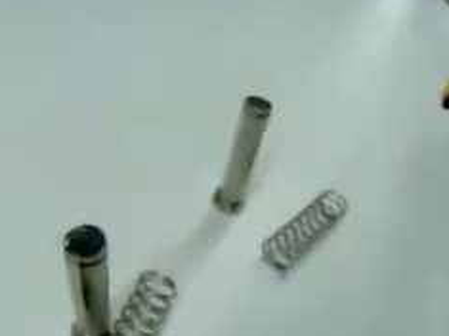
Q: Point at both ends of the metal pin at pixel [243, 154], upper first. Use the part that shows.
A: [260, 97] and [225, 211]
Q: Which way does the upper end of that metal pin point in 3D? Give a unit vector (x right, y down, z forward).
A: [0.20, -0.73, -0.65]
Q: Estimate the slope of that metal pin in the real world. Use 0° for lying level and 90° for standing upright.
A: 89°
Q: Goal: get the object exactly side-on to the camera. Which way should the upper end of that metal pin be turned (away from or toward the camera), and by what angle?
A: turn it away from the camera by 39°
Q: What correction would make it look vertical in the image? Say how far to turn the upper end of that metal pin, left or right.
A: turn it left by 17°
